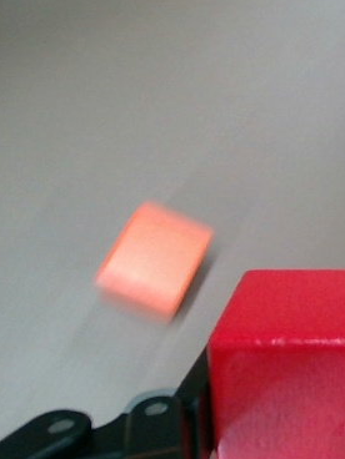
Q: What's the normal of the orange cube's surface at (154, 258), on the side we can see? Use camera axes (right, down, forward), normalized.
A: x=0.12, y=-0.33, z=-0.94
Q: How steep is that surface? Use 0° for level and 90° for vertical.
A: 4°
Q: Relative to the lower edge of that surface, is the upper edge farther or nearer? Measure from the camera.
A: farther
